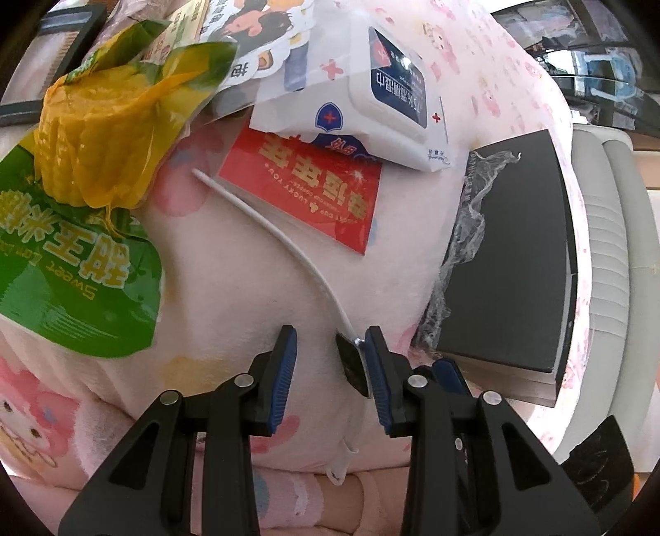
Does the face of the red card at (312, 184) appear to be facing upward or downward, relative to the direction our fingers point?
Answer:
Up.
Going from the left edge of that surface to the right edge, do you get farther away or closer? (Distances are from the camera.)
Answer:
Farther away.
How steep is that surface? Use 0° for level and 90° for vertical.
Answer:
1 deg.
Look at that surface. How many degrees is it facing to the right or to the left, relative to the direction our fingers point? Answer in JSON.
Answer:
{"direction": "right", "degrees": 34}
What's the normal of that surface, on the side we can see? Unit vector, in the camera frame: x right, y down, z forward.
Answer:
[0.58, 0.07, -0.82]
